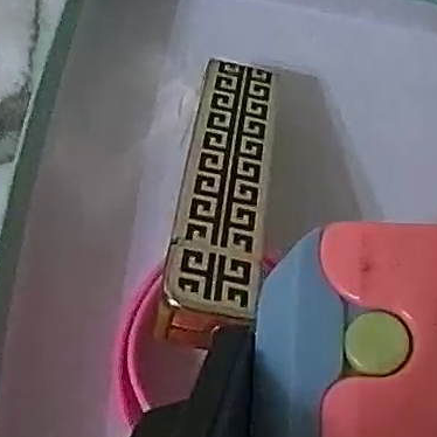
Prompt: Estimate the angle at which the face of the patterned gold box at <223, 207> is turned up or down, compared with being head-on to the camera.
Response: 39 degrees up.

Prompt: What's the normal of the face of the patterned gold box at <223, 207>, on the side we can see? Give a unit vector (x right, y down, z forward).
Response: [0.18, -0.61, -0.77]

